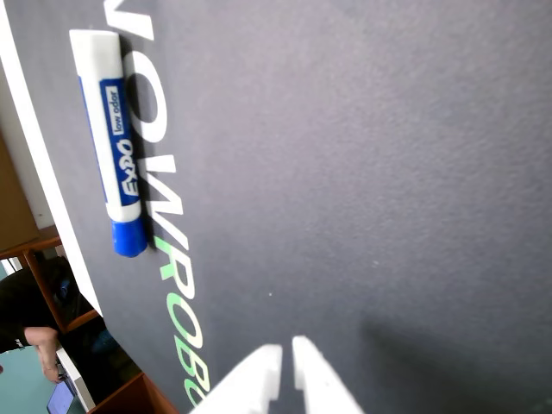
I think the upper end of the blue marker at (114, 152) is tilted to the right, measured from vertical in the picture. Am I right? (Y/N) N
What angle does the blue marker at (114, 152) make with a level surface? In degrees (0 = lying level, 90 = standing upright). 0 degrees.
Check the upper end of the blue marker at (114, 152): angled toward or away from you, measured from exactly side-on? Toward.
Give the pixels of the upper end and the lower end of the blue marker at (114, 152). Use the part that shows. (94, 30) and (132, 257)
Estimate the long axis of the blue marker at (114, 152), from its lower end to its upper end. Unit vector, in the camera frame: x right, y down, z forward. x=0.11, y=-0.86, z=-0.50
